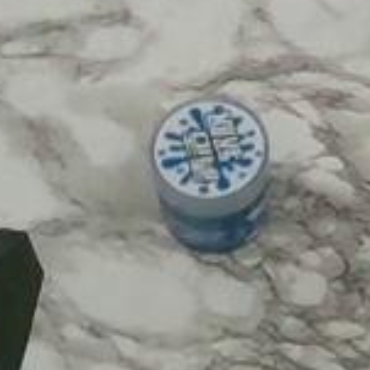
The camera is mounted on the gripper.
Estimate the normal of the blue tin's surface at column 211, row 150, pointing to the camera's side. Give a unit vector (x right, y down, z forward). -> (-0.10, -0.44, -0.89)
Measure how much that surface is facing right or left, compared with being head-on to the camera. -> 5° left
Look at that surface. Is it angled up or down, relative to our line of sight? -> up
